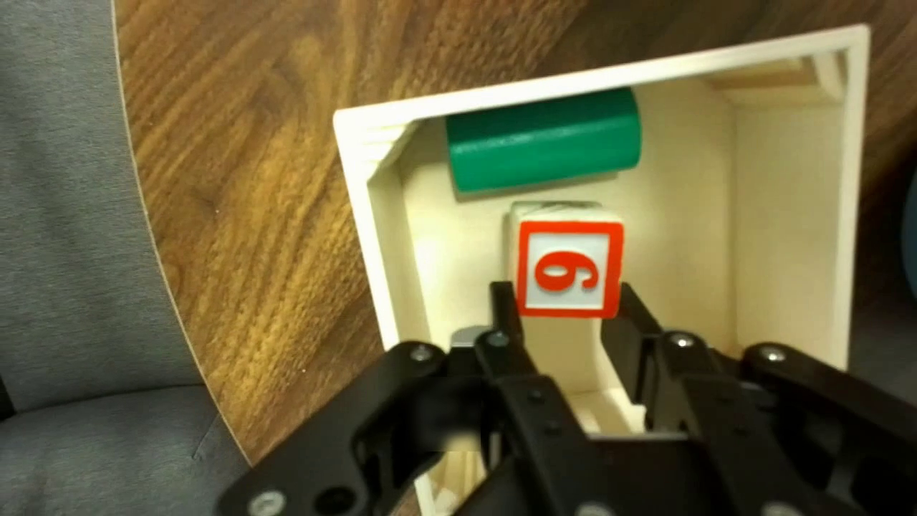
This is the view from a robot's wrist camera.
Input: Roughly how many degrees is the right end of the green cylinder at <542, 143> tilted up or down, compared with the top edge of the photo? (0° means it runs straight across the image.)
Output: 10 deg up
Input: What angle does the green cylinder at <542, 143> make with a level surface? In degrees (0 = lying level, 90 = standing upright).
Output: 2 deg
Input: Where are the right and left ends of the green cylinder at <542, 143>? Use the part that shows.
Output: <640, 126> and <450, 159>
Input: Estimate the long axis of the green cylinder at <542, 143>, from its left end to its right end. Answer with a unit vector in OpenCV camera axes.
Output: [0.98, -0.15, -0.10]
